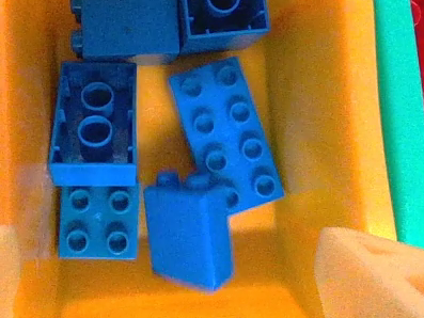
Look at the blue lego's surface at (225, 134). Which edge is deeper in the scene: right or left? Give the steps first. Normal (right, down, forward): x=0.19, y=0.11, z=-0.98
Result: the right edge
